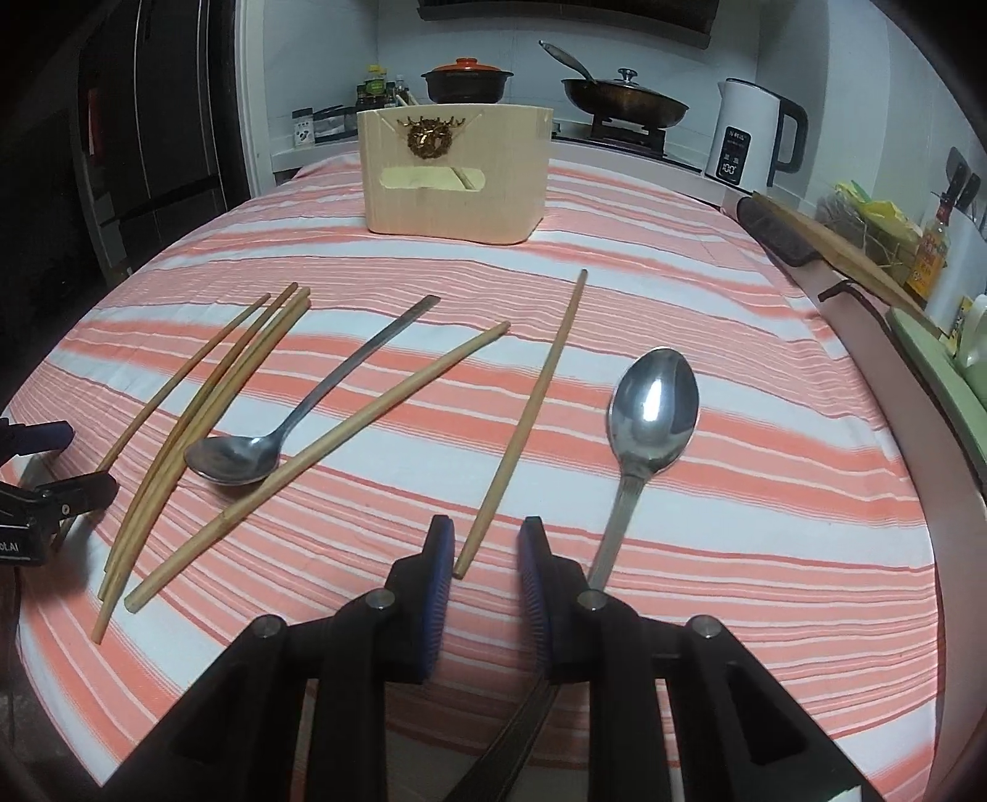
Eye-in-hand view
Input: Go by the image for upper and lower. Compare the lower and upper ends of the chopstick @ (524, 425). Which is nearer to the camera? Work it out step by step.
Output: Ends: upper (588, 271); lower (457, 578)
Axis, lower to upper (right, down, forward): (0.35, -0.65, 0.68)
Result: Lower.
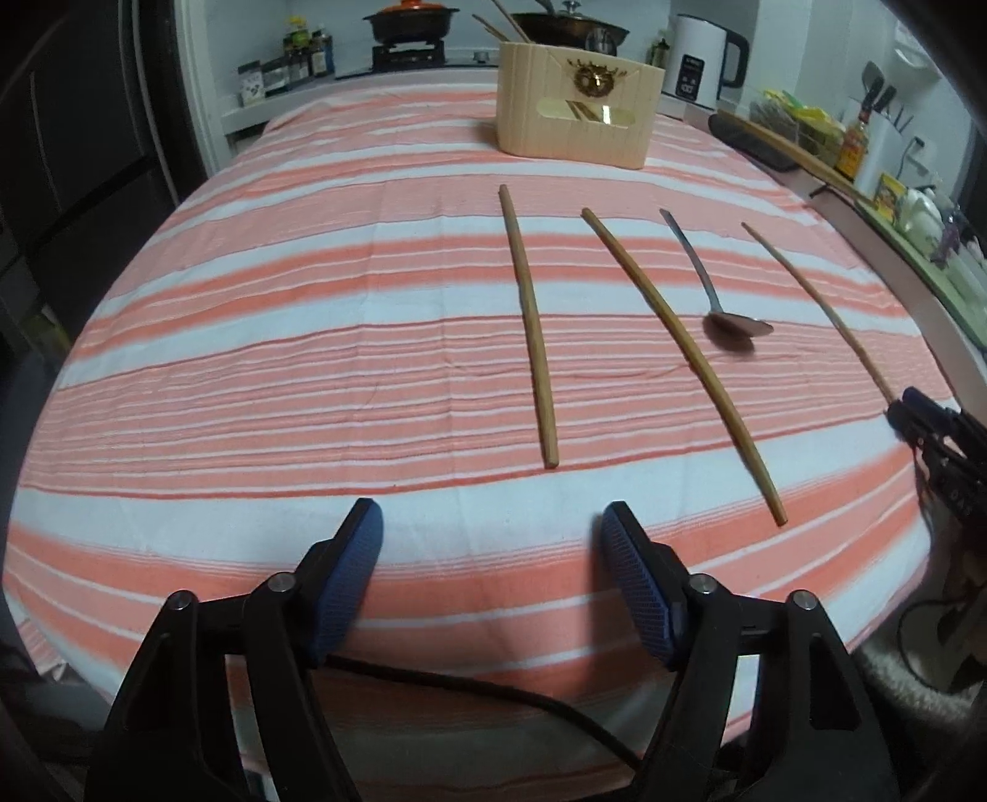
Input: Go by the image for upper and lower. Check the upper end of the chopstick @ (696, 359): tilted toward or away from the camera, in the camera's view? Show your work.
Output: Ends: upper (582, 209); lower (782, 525)
Axis, lower to upper (right, down, forward): (-0.22, -0.80, 0.56)
Result: Away.
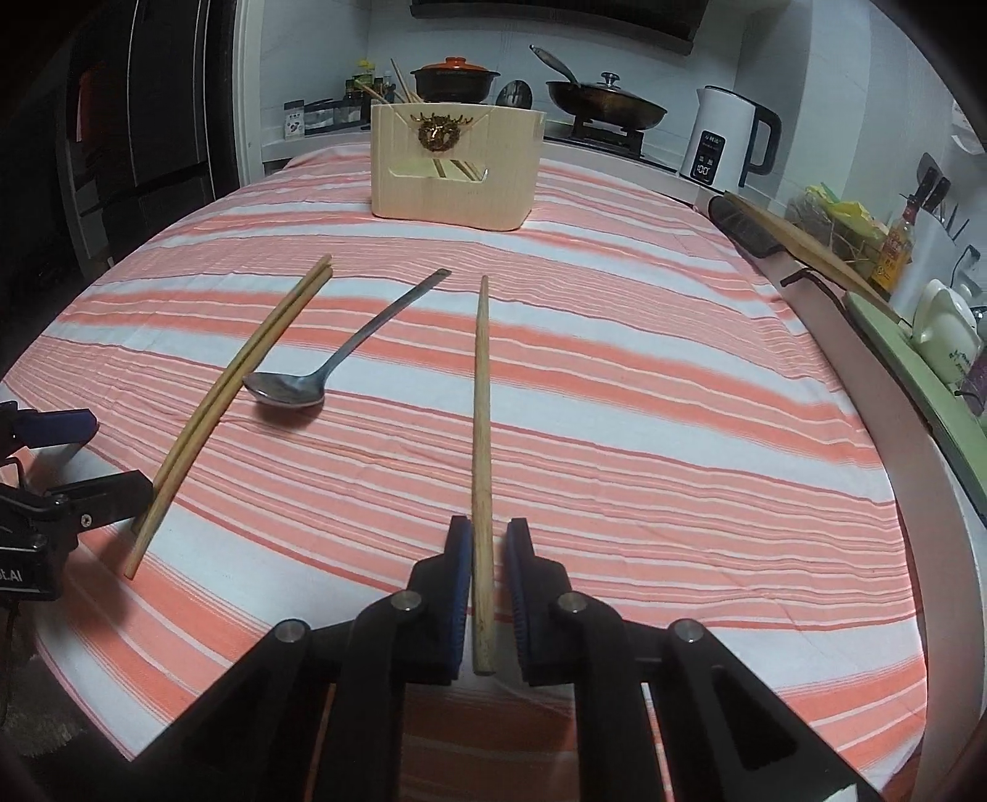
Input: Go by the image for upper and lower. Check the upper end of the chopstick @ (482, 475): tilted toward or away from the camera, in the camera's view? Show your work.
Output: Ends: upper (481, 275); lower (483, 674)
Axis, lower to upper (right, down, forward): (-0.02, -0.70, 0.72)
Result: Away.
